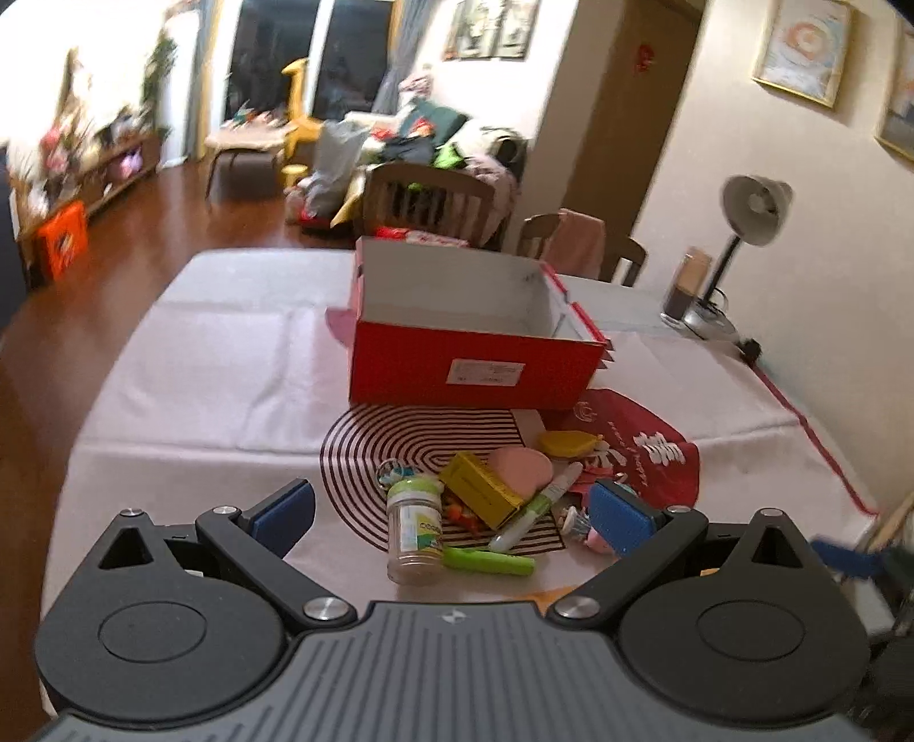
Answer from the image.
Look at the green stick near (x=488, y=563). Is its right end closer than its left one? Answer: no
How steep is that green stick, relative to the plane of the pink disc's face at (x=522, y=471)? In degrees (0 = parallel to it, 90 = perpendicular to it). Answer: 1°
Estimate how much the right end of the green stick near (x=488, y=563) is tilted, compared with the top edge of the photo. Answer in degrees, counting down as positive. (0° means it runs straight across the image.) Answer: 7
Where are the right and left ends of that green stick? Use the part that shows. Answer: (x=535, y=568) and (x=442, y=556)
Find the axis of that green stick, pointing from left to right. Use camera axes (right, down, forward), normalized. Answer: [0.98, 0.20, 0.07]
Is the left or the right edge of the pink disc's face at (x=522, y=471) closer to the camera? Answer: the left edge
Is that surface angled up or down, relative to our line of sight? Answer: up
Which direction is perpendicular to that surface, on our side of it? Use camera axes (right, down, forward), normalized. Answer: [0.21, -0.71, -0.68]
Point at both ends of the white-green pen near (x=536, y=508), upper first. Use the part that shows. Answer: (x=580, y=463) and (x=492, y=552)
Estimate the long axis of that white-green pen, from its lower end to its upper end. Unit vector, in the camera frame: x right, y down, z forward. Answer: [0.67, -0.36, 0.65]
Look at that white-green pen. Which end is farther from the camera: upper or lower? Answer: the upper end
